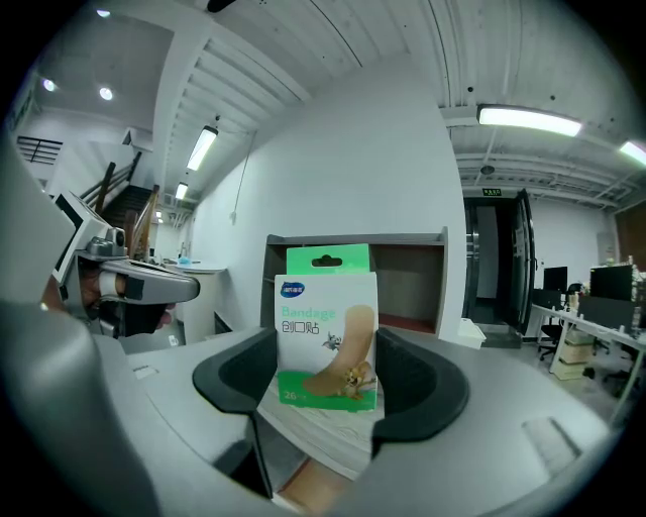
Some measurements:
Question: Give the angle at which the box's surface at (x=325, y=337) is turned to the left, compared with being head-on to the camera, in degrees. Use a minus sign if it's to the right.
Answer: 3

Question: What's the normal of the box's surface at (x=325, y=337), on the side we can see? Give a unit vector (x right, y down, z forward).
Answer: x=-0.07, y=-0.15, z=-0.99

